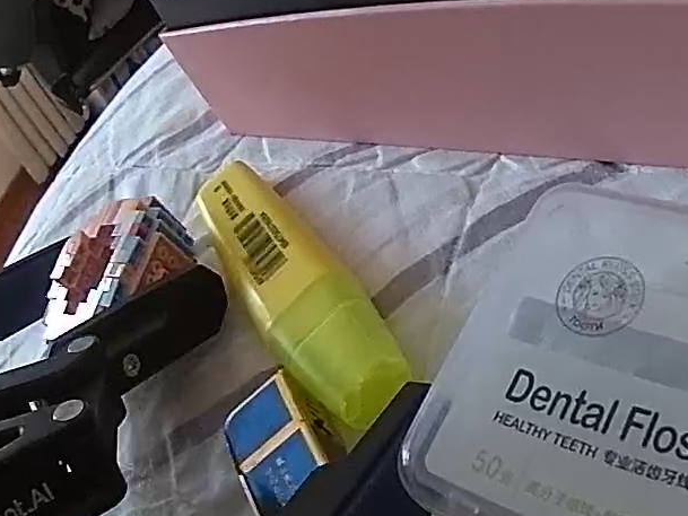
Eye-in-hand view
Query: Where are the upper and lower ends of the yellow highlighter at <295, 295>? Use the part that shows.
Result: <216, 172> and <383, 412>
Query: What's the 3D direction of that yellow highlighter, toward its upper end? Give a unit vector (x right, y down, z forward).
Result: x=-0.43, y=-0.47, z=0.78
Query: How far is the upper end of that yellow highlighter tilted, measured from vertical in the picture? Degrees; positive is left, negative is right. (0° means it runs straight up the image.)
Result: 35
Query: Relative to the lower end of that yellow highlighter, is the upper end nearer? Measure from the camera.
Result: No
